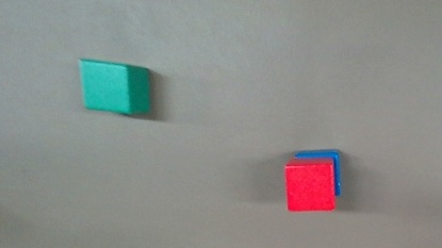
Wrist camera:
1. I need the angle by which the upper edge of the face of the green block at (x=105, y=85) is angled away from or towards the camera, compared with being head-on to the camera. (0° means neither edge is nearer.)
0 deg
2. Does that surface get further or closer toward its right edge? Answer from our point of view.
Closer
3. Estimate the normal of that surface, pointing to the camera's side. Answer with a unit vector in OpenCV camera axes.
[-0.26, 0.05, -0.97]
